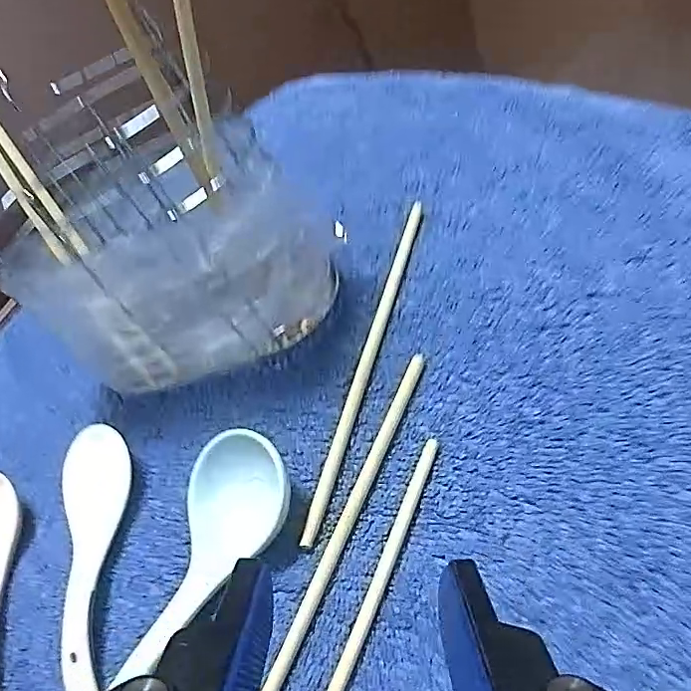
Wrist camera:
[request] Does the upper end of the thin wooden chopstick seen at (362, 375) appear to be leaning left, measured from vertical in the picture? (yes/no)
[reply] no
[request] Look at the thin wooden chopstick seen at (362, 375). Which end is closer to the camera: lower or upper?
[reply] the lower end
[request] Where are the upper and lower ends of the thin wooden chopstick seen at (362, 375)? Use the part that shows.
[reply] (420, 202) and (304, 548)
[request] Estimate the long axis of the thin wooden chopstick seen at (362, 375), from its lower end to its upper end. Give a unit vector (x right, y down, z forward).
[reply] (0.28, -0.77, 0.57)
